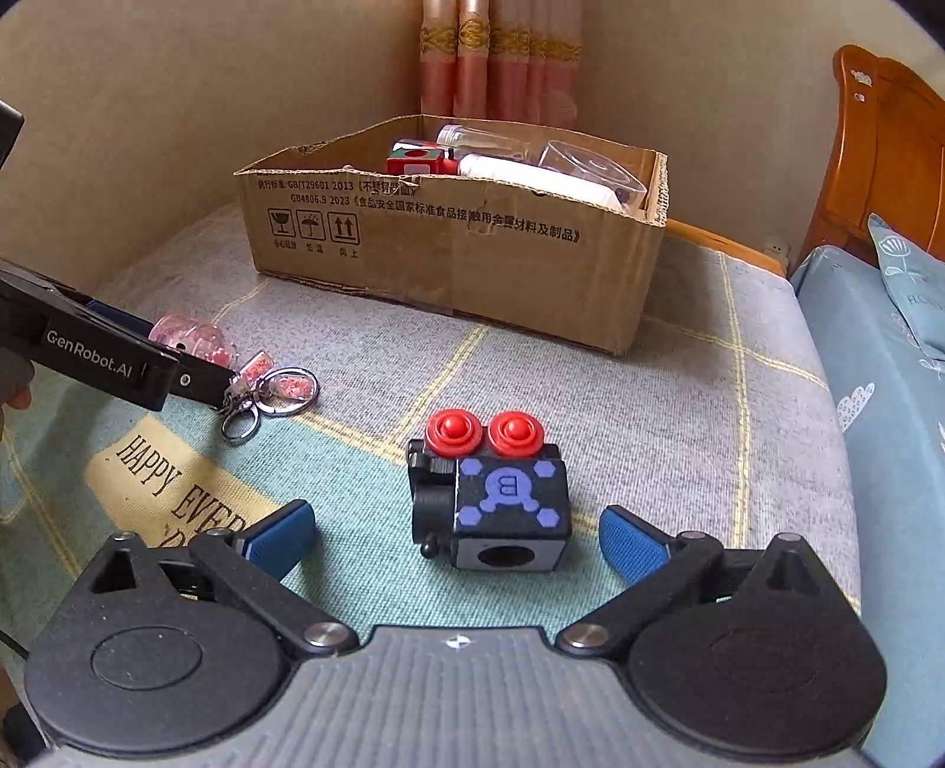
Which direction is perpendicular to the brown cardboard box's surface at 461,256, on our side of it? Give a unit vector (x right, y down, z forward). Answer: (-0.36, 0.63, -0.69)
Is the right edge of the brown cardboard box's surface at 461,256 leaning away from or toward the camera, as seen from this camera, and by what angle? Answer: 24° toward the camera
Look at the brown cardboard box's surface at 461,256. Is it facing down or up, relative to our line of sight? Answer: Down
